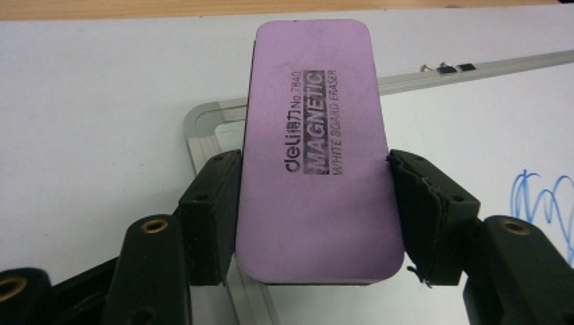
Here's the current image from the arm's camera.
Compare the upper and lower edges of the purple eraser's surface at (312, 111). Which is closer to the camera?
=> lower
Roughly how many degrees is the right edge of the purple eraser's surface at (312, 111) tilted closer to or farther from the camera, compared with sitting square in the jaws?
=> 0°
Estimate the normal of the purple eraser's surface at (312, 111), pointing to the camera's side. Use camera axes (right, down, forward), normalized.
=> [0.01, -0.40, -0.92]
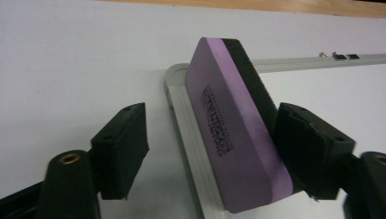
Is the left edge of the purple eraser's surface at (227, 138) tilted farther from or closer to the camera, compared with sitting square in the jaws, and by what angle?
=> farther by 65°
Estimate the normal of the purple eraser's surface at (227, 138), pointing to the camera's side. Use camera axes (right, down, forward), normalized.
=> [-0.91, 0.09, -0.41]
